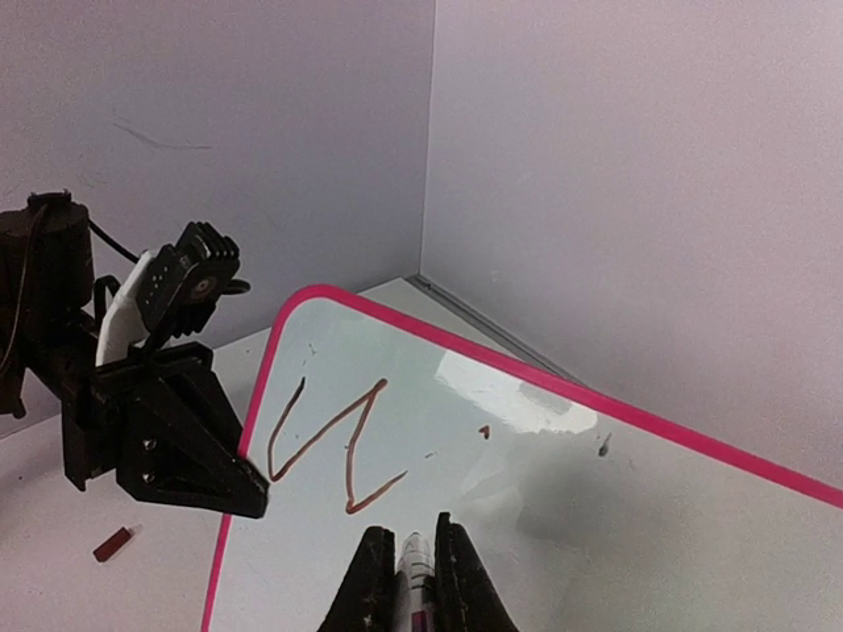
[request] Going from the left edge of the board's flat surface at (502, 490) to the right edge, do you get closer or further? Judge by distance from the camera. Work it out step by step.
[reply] Normal (right, down, forward): (-0.40, -0.11, -0.91)
Result: closer
